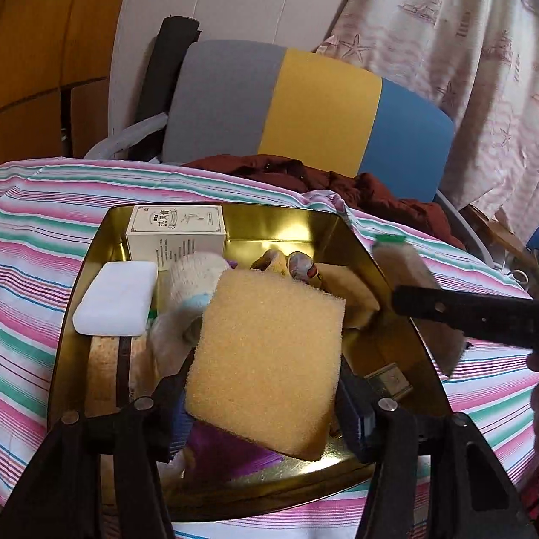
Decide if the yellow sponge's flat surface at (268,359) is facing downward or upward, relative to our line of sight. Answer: Up.
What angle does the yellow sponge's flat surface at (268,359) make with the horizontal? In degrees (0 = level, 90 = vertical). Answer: 14 deg.
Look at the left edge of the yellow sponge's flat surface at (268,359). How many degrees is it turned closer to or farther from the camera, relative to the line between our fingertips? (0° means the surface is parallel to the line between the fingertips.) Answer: Closer by 2 deg.
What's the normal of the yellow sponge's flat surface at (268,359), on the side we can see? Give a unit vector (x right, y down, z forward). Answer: x=0.06, y=-0.61, z=-0.79
